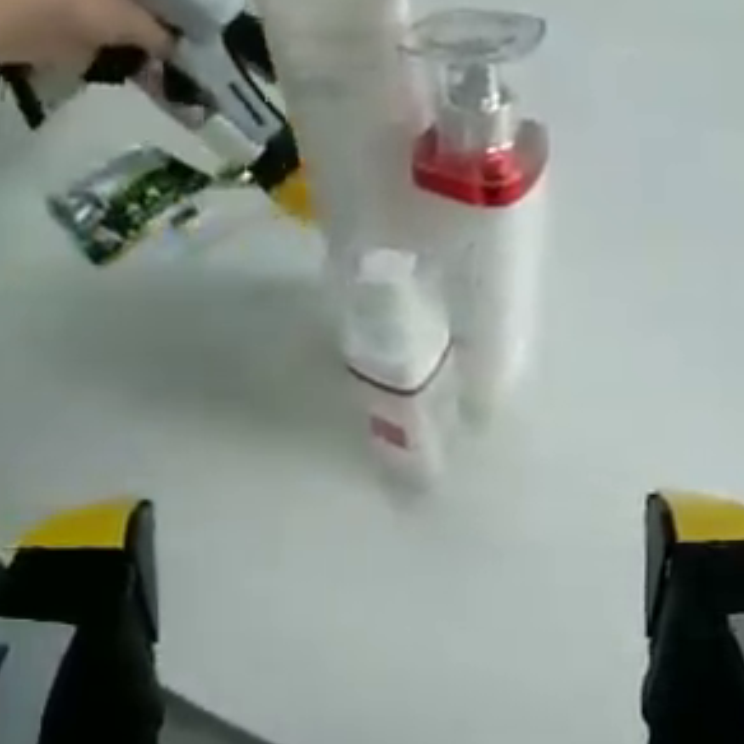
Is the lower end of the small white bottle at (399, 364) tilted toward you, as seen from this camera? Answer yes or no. no
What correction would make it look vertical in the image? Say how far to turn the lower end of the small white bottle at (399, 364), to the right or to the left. turn it left by 10 deg
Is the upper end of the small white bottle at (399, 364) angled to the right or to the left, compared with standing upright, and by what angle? right by 1 deg
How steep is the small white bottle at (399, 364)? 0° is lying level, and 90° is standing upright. 81 deg
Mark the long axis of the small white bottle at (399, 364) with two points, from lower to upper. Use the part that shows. (419, 480) and (379, 248)
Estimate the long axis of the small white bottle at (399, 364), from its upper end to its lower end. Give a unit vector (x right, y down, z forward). [0.15, 0.69, 0.71]
